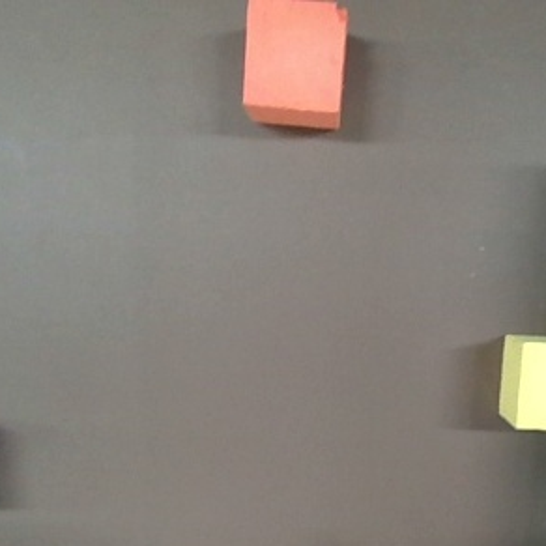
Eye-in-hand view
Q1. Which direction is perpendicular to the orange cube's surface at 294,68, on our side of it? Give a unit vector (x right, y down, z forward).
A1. x=-0.10, y=0.08, z=-0.99

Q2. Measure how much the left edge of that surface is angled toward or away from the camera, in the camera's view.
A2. 4° away from the camera.

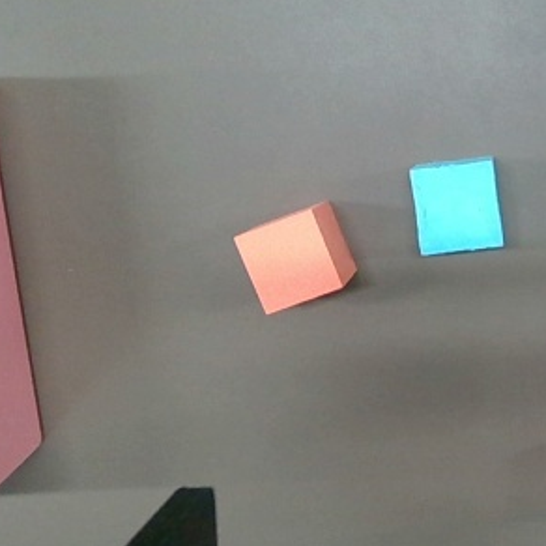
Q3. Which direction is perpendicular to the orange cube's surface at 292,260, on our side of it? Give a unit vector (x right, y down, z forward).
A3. x=-0.25, y=0.15, z=-0.96

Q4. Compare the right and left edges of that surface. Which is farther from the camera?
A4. The left edge.

